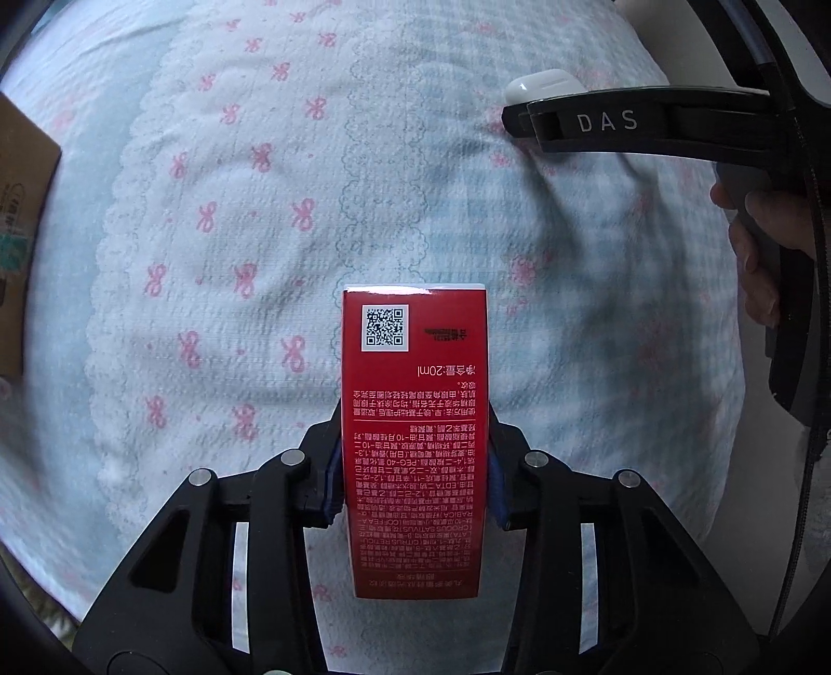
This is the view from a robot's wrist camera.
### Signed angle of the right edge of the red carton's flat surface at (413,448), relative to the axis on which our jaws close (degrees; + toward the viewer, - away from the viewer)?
-1

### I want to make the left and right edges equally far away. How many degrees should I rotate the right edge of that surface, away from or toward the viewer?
turn it 1° toward the viewer

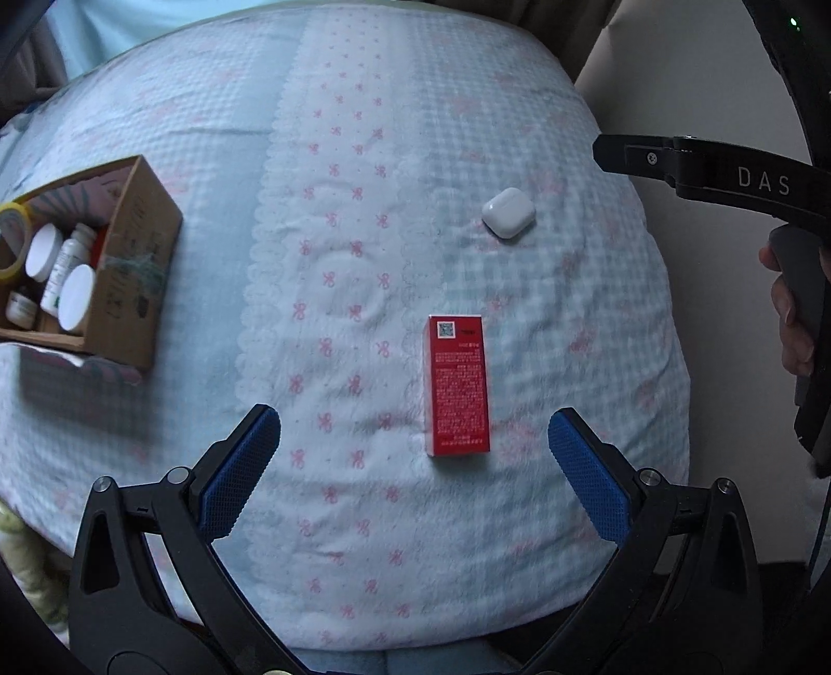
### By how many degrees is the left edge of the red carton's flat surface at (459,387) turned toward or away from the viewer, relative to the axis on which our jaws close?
6° toward the viewer

